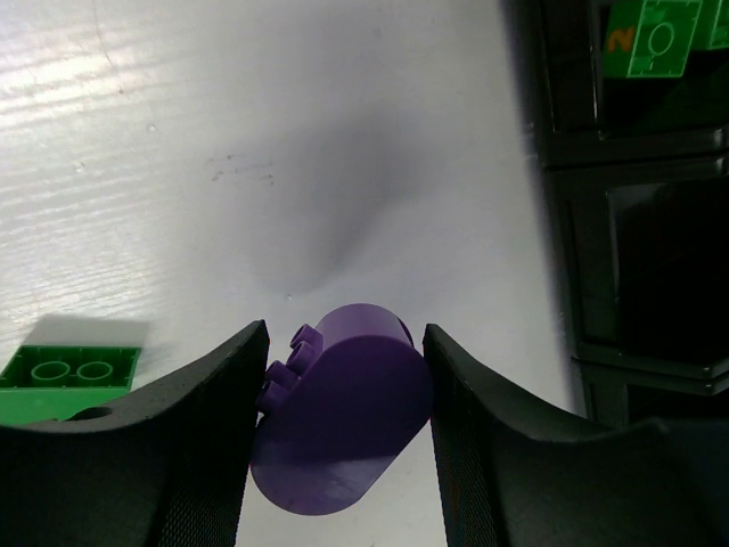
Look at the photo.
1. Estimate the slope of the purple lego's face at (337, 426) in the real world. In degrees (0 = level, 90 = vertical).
11°
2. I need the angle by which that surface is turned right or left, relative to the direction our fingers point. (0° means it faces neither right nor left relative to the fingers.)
8° right
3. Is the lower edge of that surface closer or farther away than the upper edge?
Farther away
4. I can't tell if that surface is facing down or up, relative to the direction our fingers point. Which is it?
Up
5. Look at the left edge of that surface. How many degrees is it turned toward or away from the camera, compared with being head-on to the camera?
5° toward
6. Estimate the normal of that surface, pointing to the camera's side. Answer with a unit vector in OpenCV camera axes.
[0.12, 0.34, -0.93]
